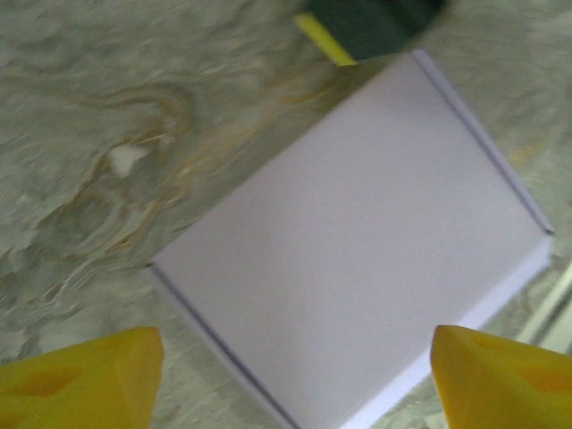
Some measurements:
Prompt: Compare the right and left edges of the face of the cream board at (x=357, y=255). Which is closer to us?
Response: left

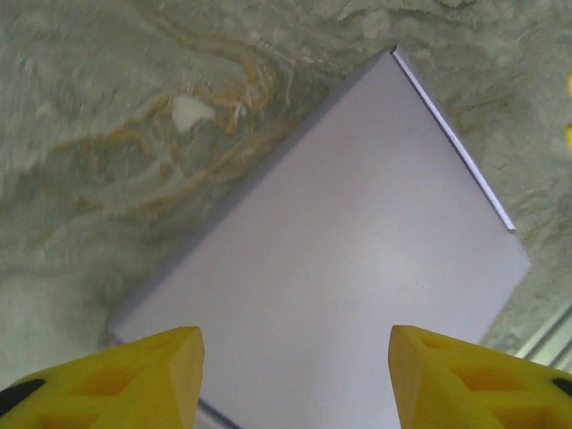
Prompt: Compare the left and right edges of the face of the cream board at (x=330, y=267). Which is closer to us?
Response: left

